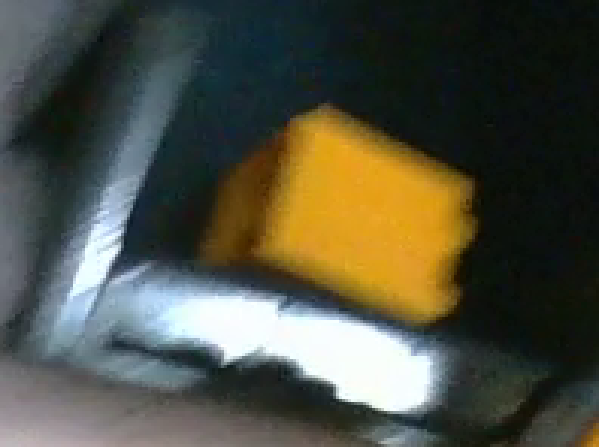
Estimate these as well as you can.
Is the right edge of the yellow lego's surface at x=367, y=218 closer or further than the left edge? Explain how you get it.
Normal (right, down, forward): (0.50, -0.31, -0.81)
Result: further
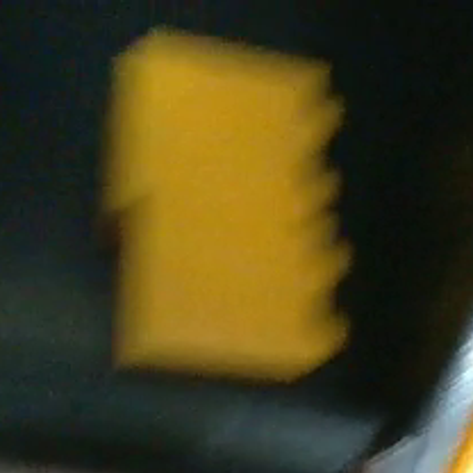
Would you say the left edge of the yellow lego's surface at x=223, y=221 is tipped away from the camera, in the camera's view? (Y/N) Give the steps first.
Normal (right, down, forward): (0.21, -0.32, -0.92)
Result: N
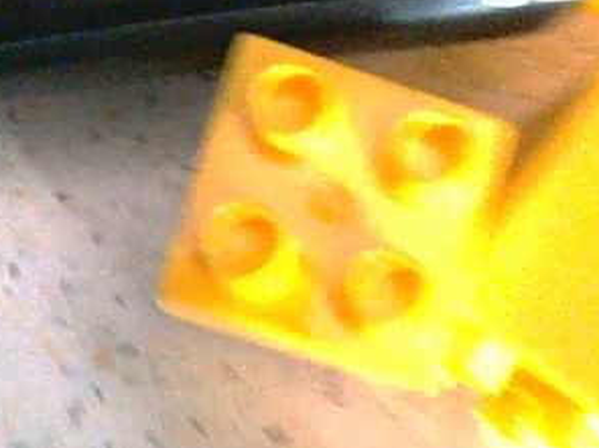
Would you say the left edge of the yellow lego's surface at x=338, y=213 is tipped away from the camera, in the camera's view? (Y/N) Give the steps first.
Normal (right, down, forward): (0.13, -0.15, -0.98)
Result: N
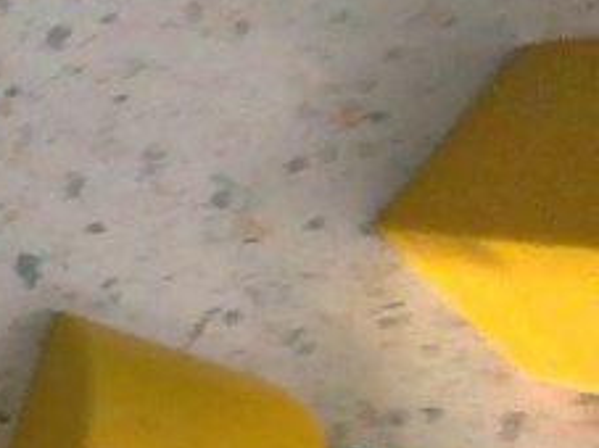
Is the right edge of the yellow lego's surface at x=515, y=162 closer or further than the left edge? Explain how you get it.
Normal (right, down, forward): (-0.61, -0.63, -0.48)
Result: closer
